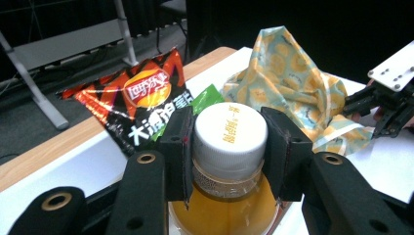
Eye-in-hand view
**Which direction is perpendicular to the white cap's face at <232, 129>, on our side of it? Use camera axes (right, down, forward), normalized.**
(0.05, -0.73, -0.68)

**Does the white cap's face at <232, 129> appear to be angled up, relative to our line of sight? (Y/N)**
Y

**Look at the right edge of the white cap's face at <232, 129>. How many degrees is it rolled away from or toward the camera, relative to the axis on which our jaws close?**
3 deg away from the camera.

